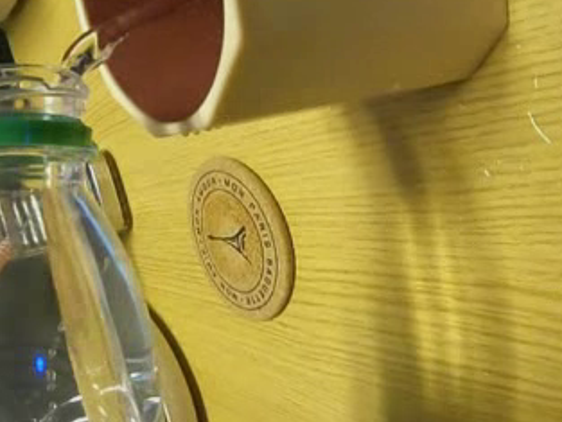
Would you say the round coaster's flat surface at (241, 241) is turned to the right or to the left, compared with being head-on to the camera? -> left
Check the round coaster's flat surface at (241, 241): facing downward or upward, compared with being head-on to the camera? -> down
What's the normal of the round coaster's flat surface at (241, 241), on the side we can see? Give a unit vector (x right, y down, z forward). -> (-0.80, 0.24, -0.55)
